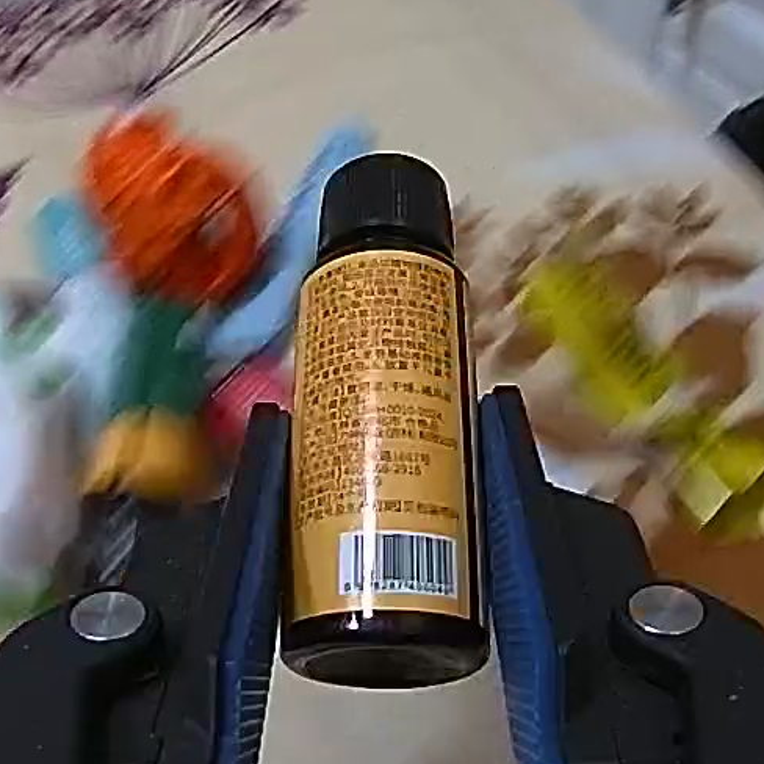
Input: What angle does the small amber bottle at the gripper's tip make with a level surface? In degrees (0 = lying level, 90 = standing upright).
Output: 7 deg.
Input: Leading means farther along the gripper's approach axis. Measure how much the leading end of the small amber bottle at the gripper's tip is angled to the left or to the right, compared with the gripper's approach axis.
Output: 0 deg.
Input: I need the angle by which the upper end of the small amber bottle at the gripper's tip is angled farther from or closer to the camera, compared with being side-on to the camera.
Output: 34 deg farther.
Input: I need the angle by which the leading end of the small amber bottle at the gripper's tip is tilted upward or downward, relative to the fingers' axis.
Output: 30 deg up.
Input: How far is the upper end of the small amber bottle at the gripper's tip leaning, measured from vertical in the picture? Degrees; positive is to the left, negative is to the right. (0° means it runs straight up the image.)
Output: 0
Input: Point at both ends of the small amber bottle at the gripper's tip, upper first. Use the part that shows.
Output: <380, 154> and <379, 689>
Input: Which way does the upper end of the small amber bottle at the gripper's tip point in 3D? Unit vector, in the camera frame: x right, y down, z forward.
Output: x=0.00, y=-0.84, z=0.55
